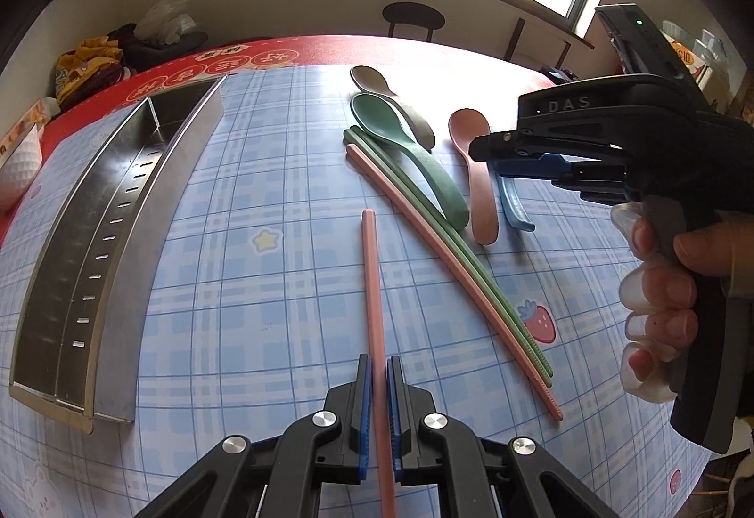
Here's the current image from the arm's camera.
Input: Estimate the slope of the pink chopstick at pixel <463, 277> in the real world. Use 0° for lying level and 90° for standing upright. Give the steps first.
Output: Ends: upper <347, 145>; lower <561, 420>
Axis, lower to upper (right, down, forward): (-0.54, -0.74, 0.40)
Up: (0.13, -0.55, -0.83)
Result: 0°.
